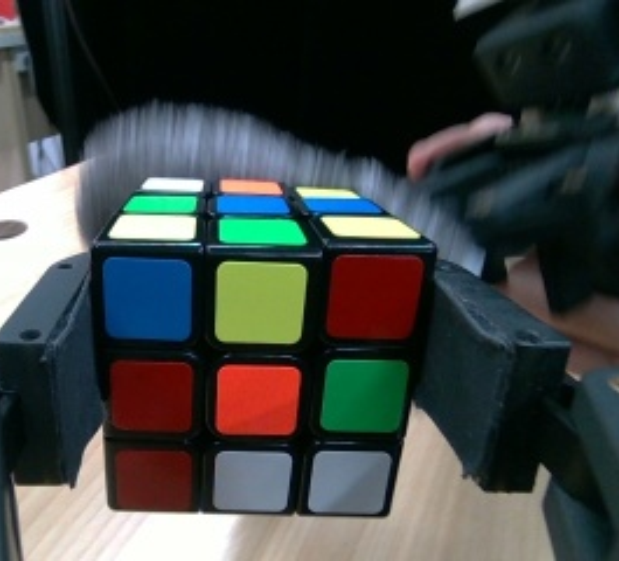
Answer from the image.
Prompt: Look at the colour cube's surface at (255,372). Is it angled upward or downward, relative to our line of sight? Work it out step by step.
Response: Normal (right, down, forward): (0.17, 0.32, -0.93)
Result: downward

